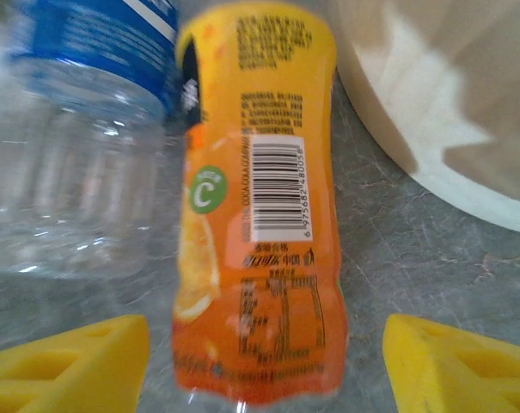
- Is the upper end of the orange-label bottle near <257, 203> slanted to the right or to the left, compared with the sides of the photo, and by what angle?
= 0°
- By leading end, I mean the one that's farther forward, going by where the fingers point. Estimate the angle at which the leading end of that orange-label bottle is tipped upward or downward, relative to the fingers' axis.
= 55° upward
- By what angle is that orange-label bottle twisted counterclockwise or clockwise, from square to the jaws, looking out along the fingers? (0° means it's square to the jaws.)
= 0°
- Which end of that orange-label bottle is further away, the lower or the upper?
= the upper end
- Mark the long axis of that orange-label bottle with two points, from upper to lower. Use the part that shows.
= <257, 2> and <257, 404>
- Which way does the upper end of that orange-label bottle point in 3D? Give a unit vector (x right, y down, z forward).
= x=0.00, y=-0.99, z=0.16
